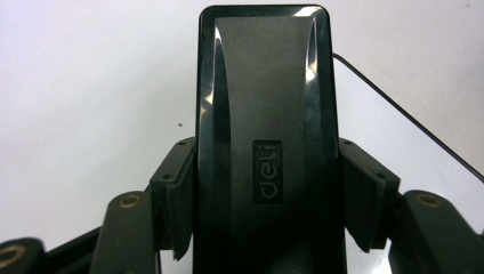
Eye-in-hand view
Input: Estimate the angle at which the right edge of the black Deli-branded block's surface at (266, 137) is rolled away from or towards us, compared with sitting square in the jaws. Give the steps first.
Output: Normal (right, down, forward): (-0.01, -0.14, -0.99)
Line between the fingertips: (1.00, 0.00, 0.00)
Result: 1 deg towards us
